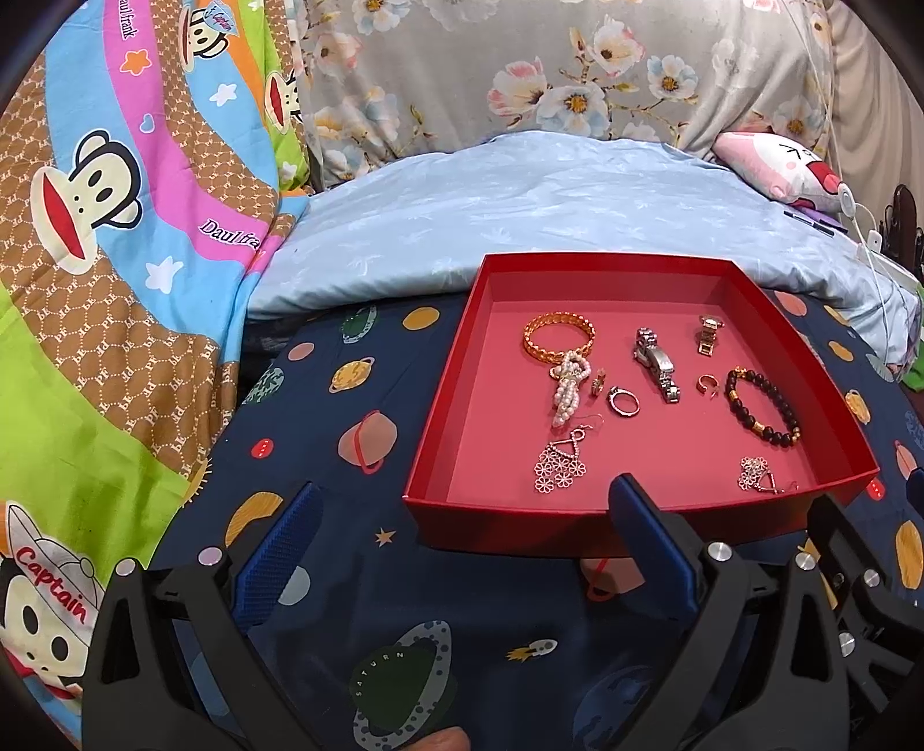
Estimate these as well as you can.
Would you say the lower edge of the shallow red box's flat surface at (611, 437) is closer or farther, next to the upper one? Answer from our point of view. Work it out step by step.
Normal (right, down, forward): x=-0.15, y=-0.75, z=-0.65
Result: Closer

